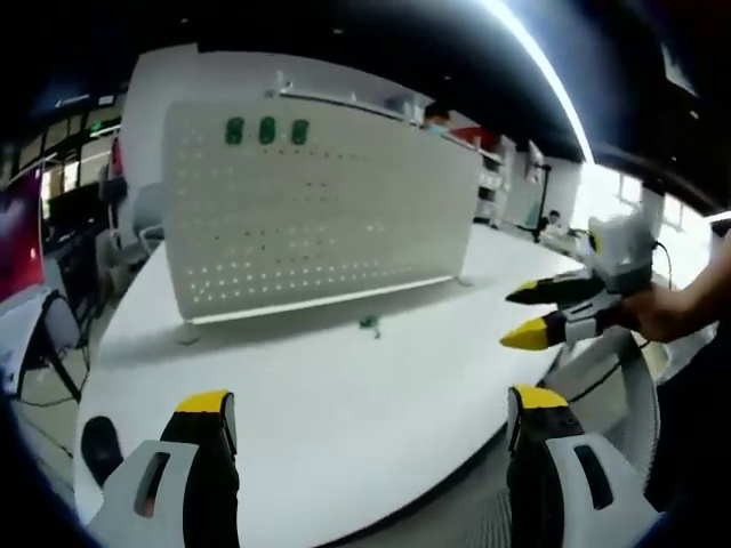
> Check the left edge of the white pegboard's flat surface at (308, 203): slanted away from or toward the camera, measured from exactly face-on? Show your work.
Normal (right, down, forward): x=0.51, y=0.39, z=-0.77
Result: toward
